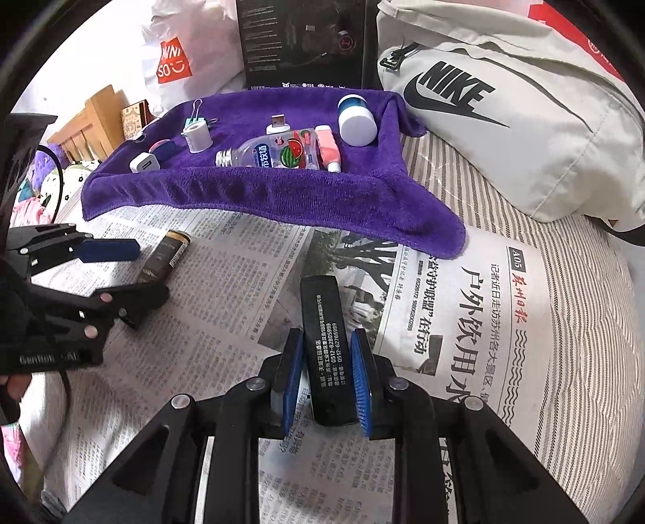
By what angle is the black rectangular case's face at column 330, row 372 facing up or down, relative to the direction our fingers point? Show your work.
Normal (right, down, forward): [0.06, -0.54, -0.84]
Fingers: [0.02, -0.21, 0.98]
Result: 45 degrees up.

